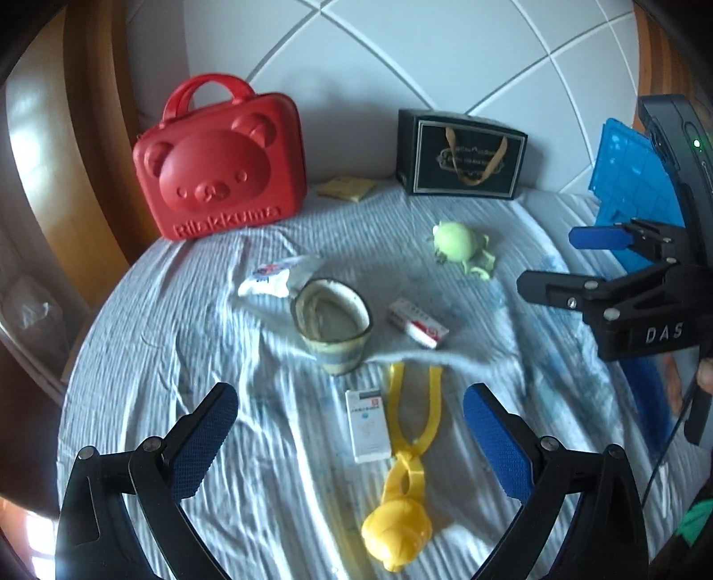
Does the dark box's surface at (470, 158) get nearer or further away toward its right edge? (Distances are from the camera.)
further away
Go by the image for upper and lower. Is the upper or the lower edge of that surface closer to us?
upper
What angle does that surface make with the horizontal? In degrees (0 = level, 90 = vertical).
90°
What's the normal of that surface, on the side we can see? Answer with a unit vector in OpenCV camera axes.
(0.09, 0.70, -0.71)
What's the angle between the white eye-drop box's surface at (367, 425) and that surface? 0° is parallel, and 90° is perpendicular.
89°
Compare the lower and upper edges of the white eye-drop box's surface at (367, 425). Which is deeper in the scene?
upper
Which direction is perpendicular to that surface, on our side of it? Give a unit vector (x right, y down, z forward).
(-0.02, -0.72, -0.70)
